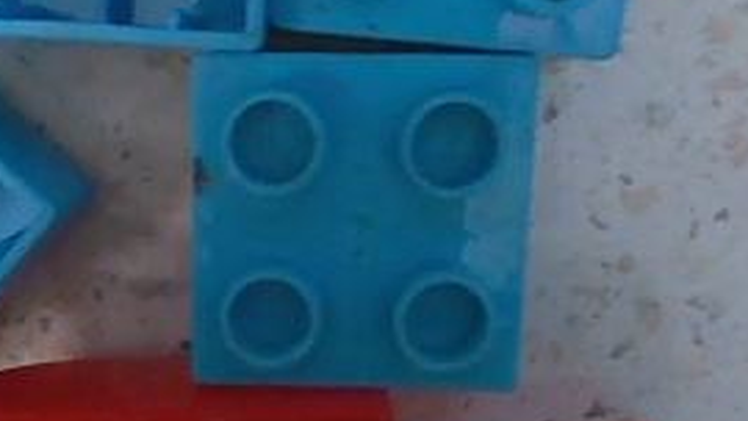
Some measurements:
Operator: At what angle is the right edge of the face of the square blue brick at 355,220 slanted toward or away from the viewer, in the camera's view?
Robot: 1 degree away.
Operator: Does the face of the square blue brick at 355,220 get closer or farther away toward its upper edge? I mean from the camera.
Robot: Closer.
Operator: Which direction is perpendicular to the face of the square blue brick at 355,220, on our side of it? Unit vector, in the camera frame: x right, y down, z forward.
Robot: [0.04, 0.14, -0.99]
